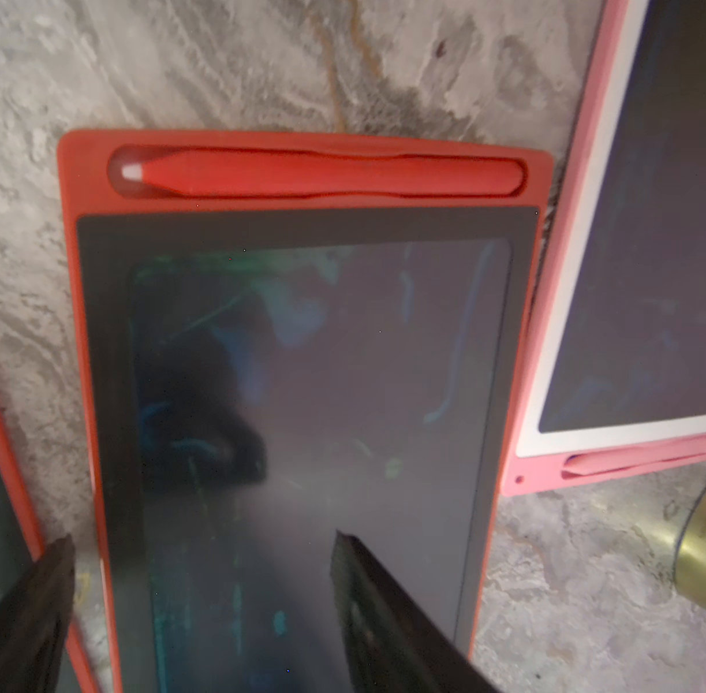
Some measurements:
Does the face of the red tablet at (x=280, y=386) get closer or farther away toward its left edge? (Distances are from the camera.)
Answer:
Closer.
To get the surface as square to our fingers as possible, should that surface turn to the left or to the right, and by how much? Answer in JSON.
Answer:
{"turn": "left", "degrees": 20}
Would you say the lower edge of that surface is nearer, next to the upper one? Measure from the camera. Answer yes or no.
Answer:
No.
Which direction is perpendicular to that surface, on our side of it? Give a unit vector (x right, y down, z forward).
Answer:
[0.63, 0.24, -0.74]
